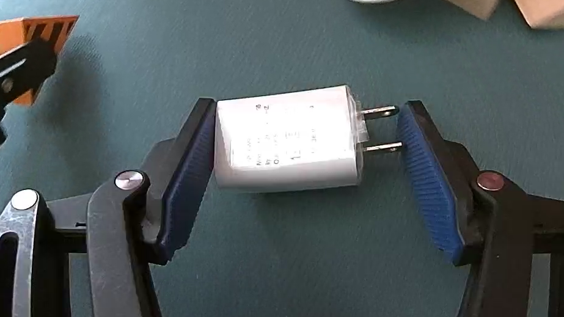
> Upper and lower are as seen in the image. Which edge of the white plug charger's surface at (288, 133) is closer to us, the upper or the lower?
the lower edge
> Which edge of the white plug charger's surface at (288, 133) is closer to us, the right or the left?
the right edge
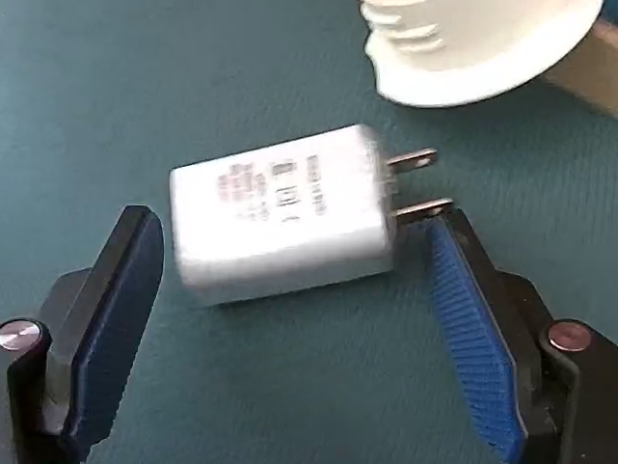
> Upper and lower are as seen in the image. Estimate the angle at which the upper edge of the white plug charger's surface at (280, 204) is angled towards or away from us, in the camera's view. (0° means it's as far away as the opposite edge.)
24° away from us
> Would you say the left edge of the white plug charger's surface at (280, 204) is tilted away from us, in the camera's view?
yes
